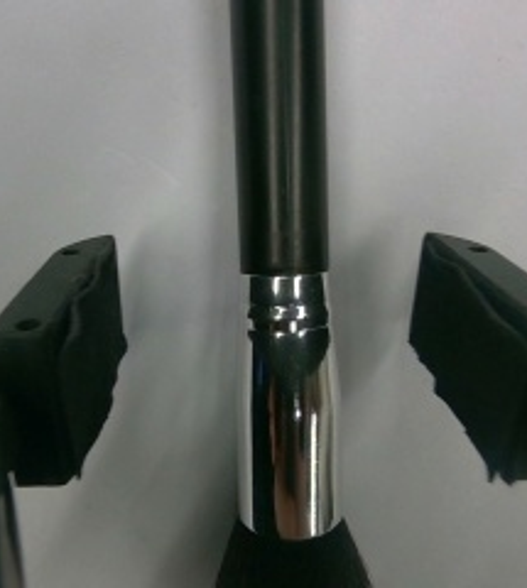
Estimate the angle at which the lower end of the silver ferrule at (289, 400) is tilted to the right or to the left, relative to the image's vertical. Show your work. Ends: lower (288, 538); upper (289, 275)
Result: 0°
